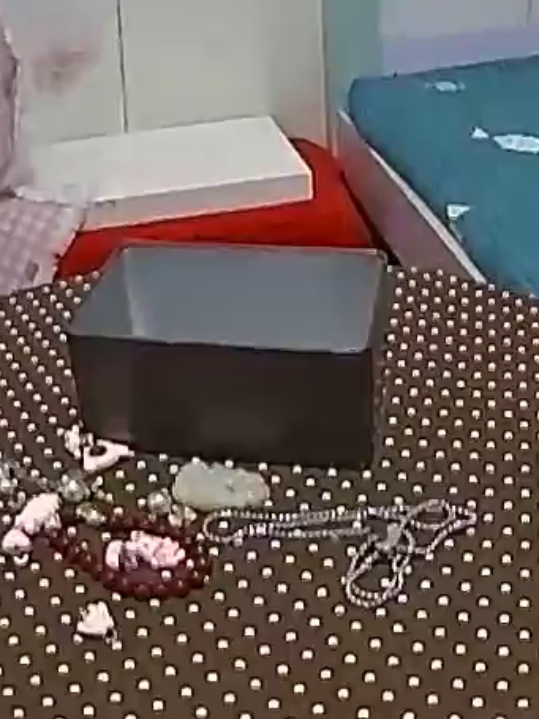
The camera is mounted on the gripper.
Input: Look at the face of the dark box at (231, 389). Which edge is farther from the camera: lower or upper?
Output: lower
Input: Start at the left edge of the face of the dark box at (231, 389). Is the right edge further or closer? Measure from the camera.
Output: closer
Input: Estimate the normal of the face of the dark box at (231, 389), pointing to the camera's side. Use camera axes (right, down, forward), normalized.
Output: [-0.18, 0.54, -0.82]
